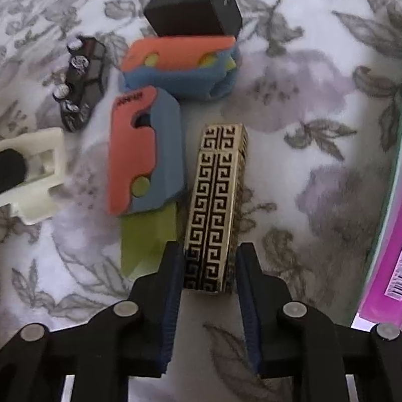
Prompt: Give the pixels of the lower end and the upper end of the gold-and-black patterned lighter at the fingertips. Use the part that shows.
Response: (204,291) and (225,122)

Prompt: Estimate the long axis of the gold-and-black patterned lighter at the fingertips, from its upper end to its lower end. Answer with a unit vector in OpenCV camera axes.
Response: [-0.13, 0.96, -0.24]

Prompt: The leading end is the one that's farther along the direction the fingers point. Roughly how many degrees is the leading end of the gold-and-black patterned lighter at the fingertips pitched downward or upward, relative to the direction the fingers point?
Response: up by 56°

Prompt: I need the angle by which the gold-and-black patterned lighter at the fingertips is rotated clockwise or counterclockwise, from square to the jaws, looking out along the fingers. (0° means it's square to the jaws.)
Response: CW by 9°

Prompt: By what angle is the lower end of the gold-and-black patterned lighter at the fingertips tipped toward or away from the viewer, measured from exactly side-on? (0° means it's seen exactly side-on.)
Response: toward by 14°

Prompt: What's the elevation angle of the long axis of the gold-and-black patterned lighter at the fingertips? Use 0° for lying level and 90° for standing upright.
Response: 1°

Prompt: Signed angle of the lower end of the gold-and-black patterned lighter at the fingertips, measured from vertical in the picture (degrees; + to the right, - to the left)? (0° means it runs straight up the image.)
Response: -7

